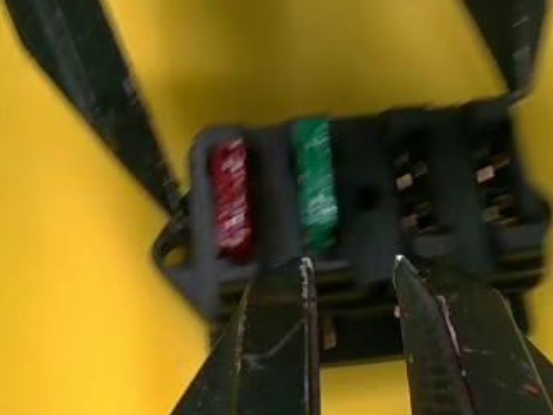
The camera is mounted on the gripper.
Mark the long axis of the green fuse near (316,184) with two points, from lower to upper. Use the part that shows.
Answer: (321,249) and (310,118)
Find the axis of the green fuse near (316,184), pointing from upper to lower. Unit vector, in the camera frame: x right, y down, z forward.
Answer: (0.07, 0.95, -0.29)
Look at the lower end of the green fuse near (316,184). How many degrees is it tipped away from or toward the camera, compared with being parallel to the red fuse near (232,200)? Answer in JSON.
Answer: {"direction": "toward", "degrees": 2}
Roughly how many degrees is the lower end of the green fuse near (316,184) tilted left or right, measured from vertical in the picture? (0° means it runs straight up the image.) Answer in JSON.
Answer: {"direction": "right", "degrees": 5}
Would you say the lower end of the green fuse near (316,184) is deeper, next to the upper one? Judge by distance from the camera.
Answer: No.
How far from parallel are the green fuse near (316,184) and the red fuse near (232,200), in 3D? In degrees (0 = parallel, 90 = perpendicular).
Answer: 4 deg.
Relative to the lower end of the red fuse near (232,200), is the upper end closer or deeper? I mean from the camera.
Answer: Deeper.
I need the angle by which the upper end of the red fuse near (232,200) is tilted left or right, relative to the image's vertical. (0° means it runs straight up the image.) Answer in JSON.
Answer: {"direction": "left", "degrees": 7}
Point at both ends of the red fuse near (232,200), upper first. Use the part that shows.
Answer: (225,140) and (239,259)
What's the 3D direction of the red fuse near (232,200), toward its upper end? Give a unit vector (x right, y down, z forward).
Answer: (-0.13, -0.96, 0.26)
